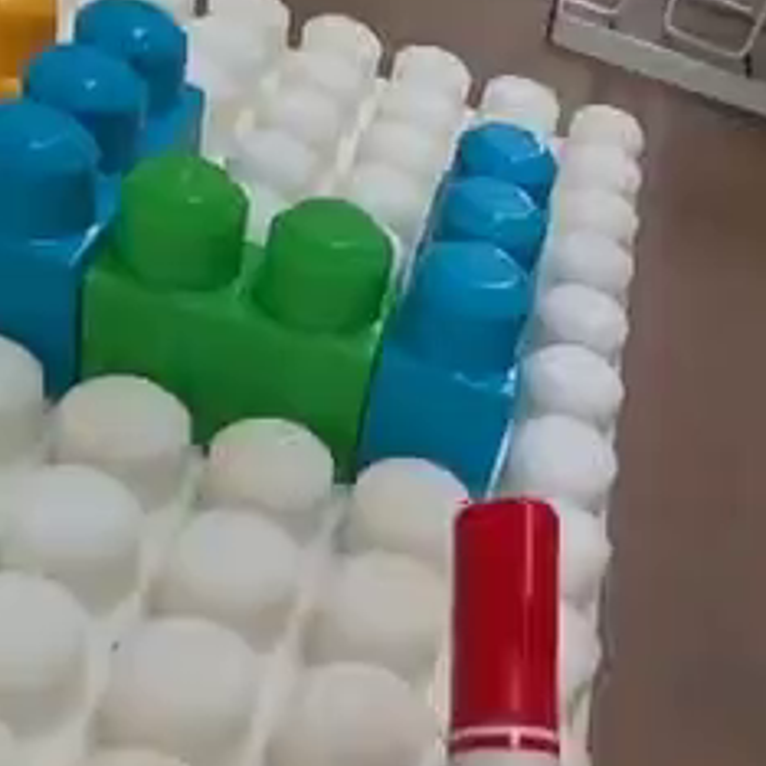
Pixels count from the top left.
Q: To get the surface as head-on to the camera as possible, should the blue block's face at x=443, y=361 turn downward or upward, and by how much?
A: Turn it up by 20°
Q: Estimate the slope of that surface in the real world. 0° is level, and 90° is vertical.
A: 76°
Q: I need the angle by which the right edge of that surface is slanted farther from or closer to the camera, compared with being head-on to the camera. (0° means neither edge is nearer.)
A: Closer by 2°
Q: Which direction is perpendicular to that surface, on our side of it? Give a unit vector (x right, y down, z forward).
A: [-0.08, 0.36, -0.93]
